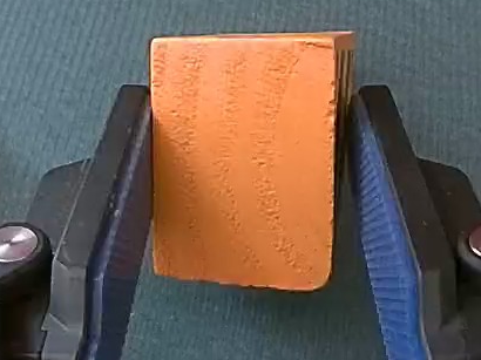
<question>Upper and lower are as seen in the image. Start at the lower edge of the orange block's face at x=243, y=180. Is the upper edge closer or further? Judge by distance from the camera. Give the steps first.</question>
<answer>Normal (right, down, forward): x=-0.26, y=0.31, z=-0.91
Result: Closer</answer>
